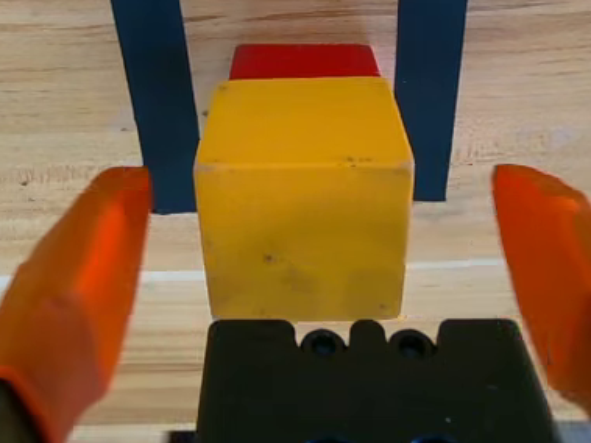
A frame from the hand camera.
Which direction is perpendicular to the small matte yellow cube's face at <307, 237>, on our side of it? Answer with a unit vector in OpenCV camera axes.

[-0.01, 0.56, -0.83]

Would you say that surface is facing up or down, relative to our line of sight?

down

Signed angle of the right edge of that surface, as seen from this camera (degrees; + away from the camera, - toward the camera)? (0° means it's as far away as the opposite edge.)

1

